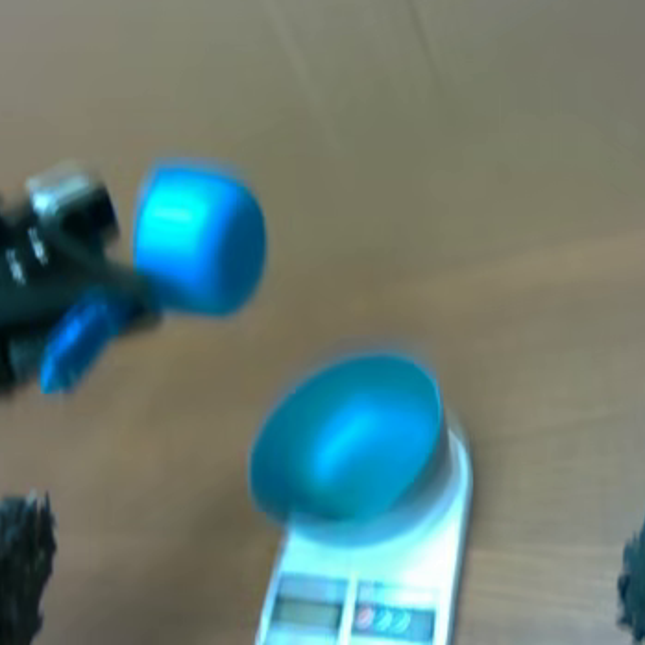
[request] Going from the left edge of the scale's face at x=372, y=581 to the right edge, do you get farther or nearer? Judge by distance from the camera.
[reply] Nearer
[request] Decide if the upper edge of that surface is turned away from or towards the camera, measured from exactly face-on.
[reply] Away from the camera
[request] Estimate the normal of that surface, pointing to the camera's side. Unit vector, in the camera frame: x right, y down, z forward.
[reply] x=-0.47, y=-0.63, z=-0.62
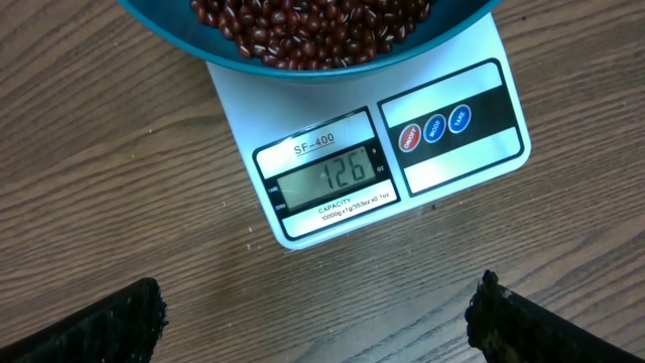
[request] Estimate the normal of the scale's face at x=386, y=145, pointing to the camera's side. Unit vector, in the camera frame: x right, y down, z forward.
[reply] x=-0.01, y=0.13, z=-0.99
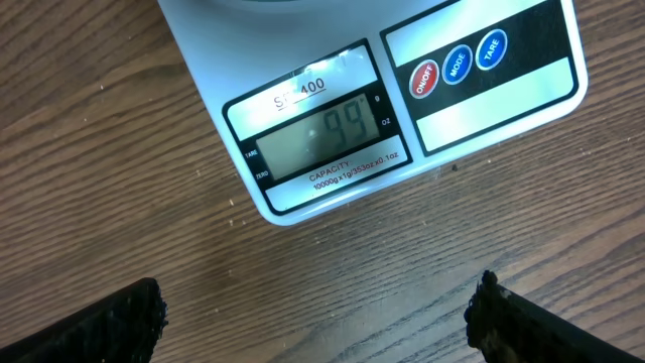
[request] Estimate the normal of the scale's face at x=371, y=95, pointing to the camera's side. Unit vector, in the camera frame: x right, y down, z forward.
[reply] x=-0.04, y=0.25, z=-0.97
